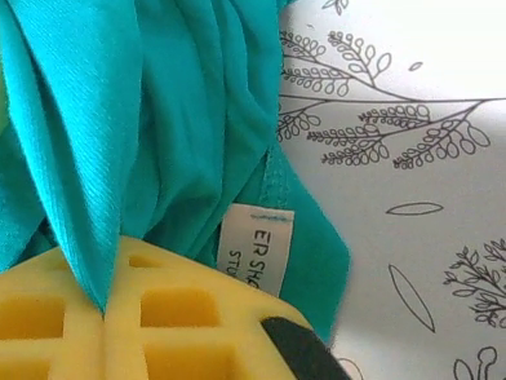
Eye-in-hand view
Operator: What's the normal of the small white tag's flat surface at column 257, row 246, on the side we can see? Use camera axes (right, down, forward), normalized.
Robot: (0.00, 0.11, -0.99)
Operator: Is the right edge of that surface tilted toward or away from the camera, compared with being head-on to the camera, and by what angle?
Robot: 0°
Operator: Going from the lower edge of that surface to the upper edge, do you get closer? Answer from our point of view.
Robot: yes
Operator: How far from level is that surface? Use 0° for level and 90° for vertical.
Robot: 22°
